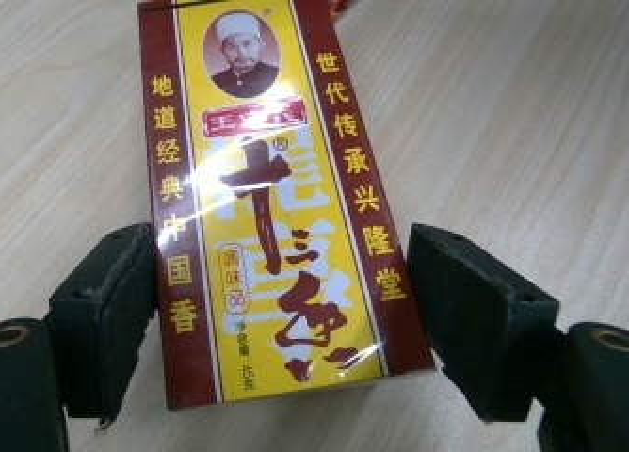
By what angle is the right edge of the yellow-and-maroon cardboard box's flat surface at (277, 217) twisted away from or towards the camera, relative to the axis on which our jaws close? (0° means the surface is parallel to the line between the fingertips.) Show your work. Normal (right, down, forward): x=0.12, y=-0.35, z=-0.93
Line between the fingertips: x=0.99, y=0.00, z=0.17
Result: 2° towards.
